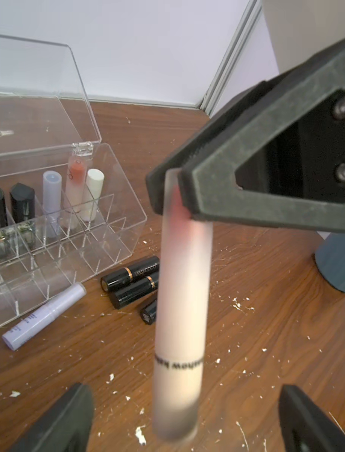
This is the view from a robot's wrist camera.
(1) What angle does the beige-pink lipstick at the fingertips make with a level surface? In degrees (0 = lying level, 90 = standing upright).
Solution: 42°.
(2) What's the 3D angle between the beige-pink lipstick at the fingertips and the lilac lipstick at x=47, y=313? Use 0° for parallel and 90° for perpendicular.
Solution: 66°.
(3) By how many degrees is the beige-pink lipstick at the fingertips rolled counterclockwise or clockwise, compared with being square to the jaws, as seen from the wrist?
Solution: Clockwise by 1°.
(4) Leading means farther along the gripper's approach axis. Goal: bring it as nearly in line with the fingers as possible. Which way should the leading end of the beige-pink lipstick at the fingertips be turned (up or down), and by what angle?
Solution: Turn it down by 69°.
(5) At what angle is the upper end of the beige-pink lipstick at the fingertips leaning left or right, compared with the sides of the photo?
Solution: Right by 1°.
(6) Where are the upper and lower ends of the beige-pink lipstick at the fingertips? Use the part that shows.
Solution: x=184, y=169 and x=179, y=442
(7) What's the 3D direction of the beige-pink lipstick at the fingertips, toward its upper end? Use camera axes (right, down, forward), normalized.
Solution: [0.02, -1.00, -0.04]
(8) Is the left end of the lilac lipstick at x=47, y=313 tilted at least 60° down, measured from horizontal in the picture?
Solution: No.
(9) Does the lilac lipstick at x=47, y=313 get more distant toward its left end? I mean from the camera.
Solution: No.
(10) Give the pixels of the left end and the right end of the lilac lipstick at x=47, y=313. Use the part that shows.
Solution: x=6, y=344 and x=83, y=286
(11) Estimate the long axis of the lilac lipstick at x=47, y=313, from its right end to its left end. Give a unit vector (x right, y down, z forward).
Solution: [-0.59, 0.43, -0.69]
